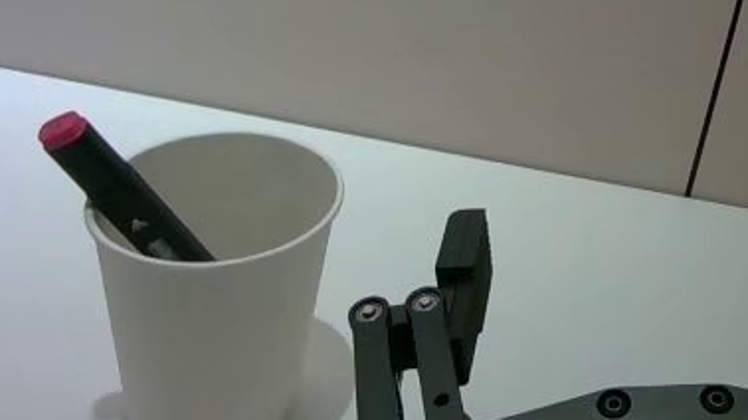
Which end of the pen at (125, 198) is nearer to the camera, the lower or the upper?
upper
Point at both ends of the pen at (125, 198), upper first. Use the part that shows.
(49, 120) and (197, 271)
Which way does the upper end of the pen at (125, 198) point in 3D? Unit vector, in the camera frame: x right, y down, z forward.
(-0.49, -0.65, -0.59)
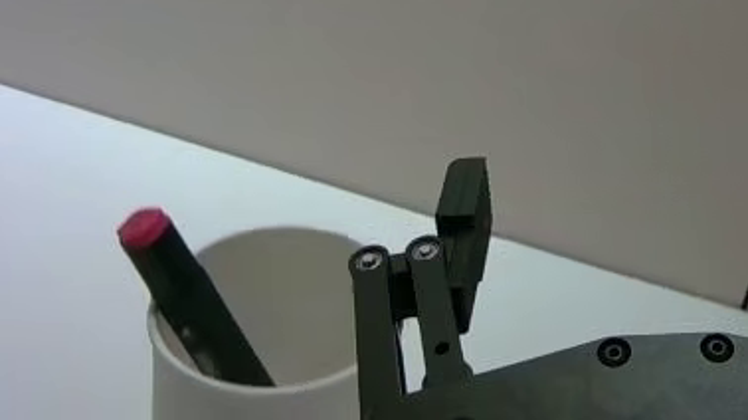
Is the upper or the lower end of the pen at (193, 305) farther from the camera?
lower
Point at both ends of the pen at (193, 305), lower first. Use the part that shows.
(256, 398) and (132, 213)
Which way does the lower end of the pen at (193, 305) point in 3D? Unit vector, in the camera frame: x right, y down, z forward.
(0.43, 0.75, 0.50)
